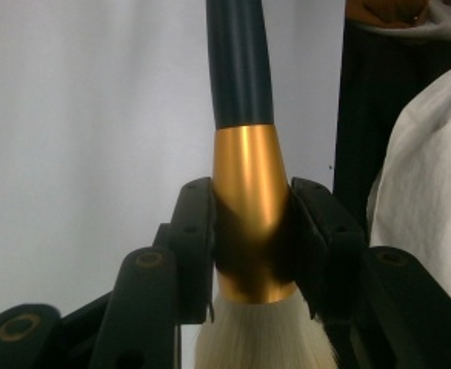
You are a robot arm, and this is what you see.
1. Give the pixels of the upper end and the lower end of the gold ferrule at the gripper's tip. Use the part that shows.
(243, 126) and (255, 303)
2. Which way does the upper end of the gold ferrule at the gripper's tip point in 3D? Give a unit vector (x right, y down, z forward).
[-0.07, -1.00, -0.01]
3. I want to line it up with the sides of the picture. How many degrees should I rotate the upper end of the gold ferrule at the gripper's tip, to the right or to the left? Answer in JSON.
{"turn": "right", "degrees": 4}
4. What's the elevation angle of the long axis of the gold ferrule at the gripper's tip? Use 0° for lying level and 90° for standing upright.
8°.
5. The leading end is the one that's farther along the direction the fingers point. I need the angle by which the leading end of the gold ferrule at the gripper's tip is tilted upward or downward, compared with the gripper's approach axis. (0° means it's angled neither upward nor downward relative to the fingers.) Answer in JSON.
{"direction": "up", "degrees": 73}
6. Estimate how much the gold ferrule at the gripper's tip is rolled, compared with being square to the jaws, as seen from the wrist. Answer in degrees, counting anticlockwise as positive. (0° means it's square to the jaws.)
4
